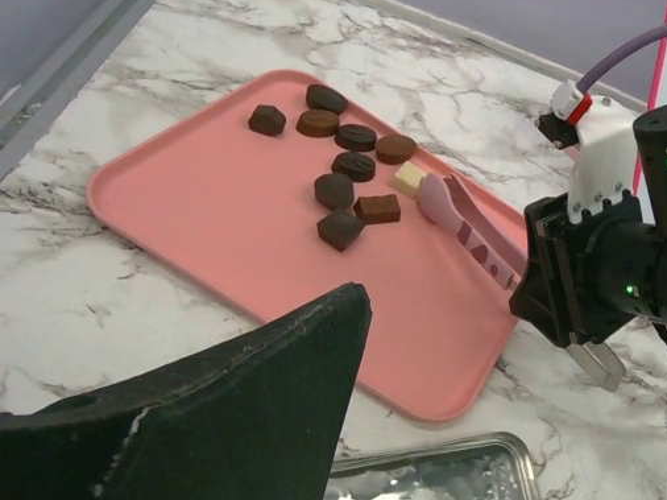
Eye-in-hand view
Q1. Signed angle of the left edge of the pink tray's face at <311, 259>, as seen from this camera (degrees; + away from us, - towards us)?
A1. -8

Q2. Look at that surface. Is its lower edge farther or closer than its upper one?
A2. Closer.

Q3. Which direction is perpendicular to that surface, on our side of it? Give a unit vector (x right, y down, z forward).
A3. x=0.15, y=-0.54, z=-0.83

